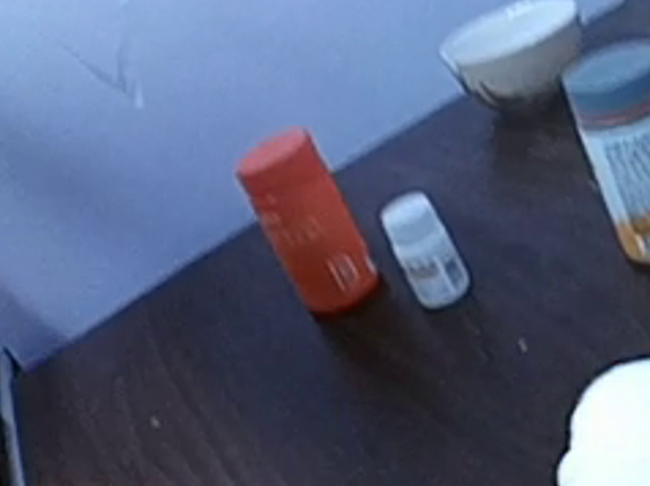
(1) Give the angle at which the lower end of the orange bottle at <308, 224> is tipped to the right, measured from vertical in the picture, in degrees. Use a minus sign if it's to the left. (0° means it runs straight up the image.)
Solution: 27
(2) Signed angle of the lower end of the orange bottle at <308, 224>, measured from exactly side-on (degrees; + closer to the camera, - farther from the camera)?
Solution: -20
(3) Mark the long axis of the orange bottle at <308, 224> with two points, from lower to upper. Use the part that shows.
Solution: <351, 306> and <266, 140>
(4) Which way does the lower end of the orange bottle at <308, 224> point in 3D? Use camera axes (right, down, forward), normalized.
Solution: (0.43, 0.83, 0.37)
